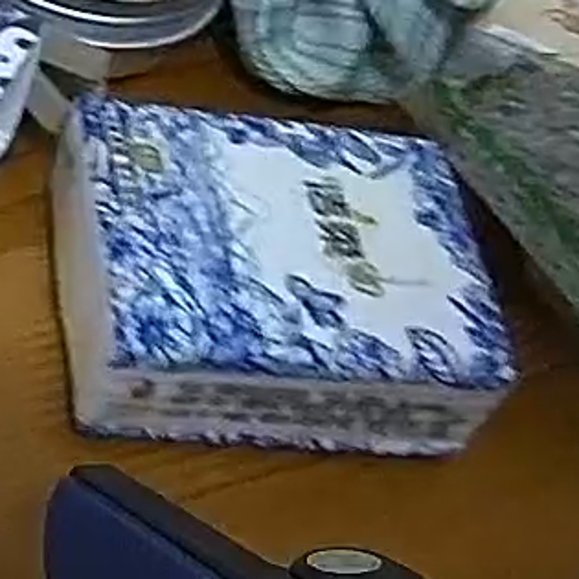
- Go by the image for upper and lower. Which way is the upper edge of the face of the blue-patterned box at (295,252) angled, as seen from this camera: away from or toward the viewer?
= away from the viewer
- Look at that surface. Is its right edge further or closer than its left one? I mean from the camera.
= further
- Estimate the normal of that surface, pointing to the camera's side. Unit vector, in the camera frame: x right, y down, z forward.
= x=0.38, y=-0.60, z=-0.71
